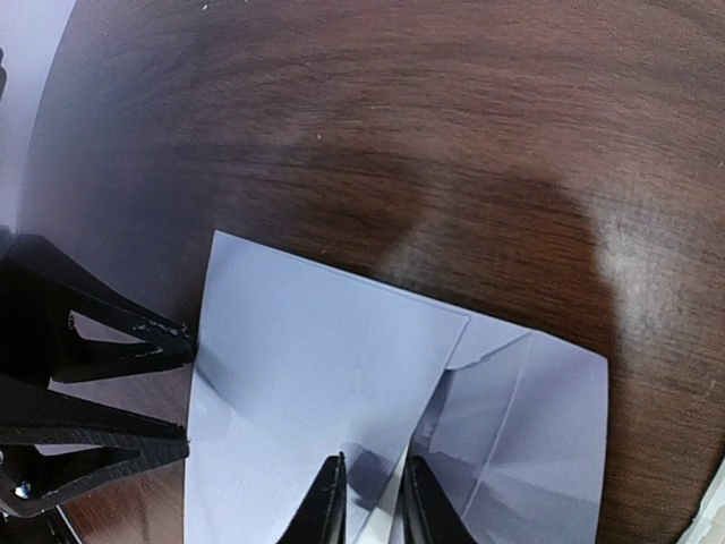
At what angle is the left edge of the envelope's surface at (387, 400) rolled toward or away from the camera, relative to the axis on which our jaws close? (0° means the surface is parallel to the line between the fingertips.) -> away from the camera by 27°
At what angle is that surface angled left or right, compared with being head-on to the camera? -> left by 26°
